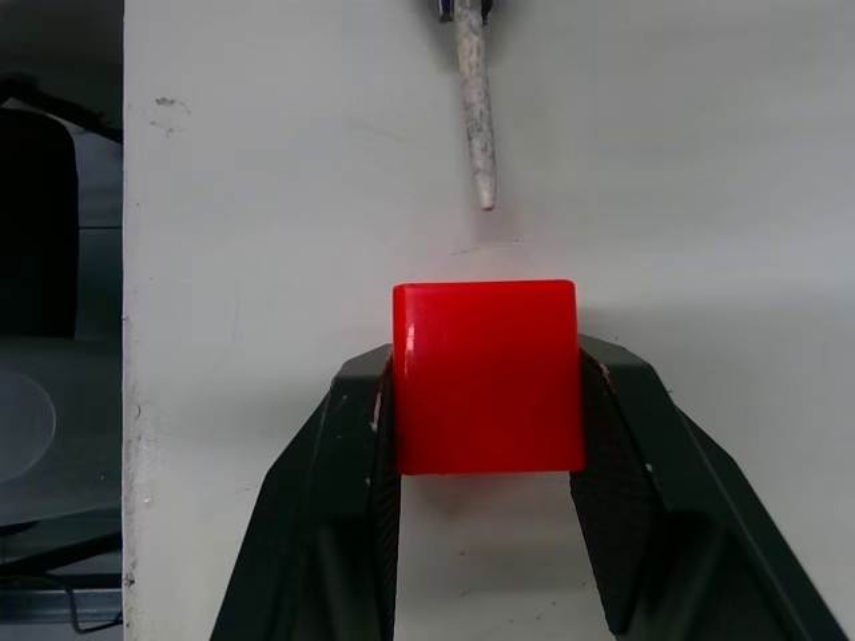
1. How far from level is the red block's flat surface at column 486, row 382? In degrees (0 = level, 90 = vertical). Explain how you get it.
Normal (right, down, forward): [-0.04, -0.16, -0.99]
Up: [-0.05, -0.13, -0.99]
Result: 1°.
